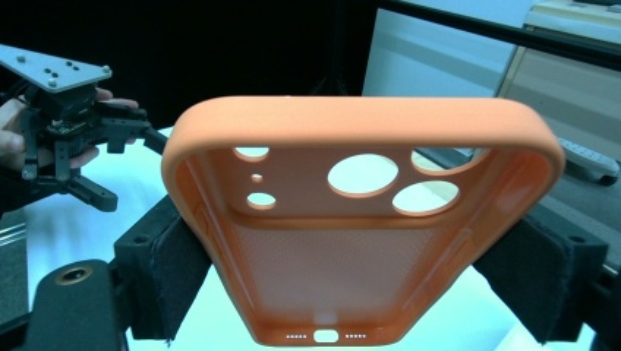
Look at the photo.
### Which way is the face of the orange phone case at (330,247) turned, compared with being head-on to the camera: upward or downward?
downward

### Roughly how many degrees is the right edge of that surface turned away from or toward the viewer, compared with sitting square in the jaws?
0 degrees

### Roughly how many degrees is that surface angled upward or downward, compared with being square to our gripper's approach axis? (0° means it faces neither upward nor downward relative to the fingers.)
29 degrees downward

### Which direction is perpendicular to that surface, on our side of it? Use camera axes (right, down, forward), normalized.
(0.00, 0.73, -0.68)

